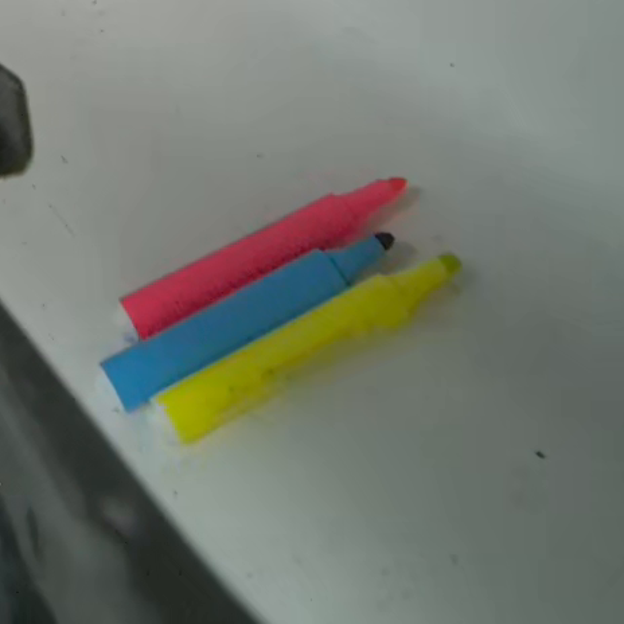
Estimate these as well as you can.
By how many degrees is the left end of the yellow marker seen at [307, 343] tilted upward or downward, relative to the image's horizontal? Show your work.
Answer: Ends: left [166, 420]; right [458, 260]
Result: downward by 29 degrees
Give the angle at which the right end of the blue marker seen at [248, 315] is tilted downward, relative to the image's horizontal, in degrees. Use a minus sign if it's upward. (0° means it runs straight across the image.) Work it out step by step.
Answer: Ends: right [393, 238]; left [112, 386]
Result: -28
